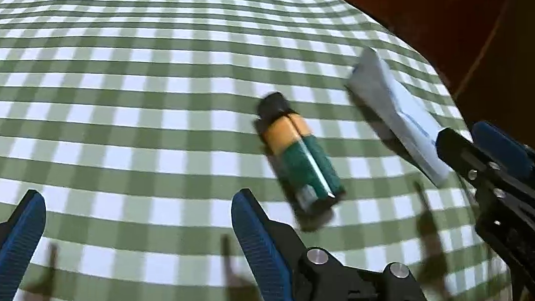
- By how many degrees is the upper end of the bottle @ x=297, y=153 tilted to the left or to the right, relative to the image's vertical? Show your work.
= Ends: upper x=262, y=99; lower x=328, y=208
Result: 31 deg to the left.
